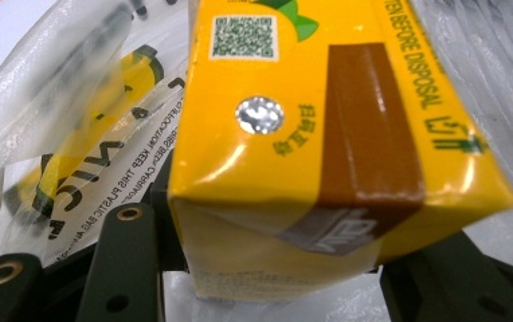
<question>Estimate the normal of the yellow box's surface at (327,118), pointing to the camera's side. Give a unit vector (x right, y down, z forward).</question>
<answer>(0.07, -0.40, -0.91)</answer>
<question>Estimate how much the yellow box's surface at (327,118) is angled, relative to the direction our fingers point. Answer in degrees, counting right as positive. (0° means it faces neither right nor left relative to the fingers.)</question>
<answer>-1</answer>
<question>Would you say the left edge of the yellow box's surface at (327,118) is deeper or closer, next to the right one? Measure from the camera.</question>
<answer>Closer.</answer>
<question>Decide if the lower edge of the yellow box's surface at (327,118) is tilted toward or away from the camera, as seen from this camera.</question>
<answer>Toward the camera.</answer>
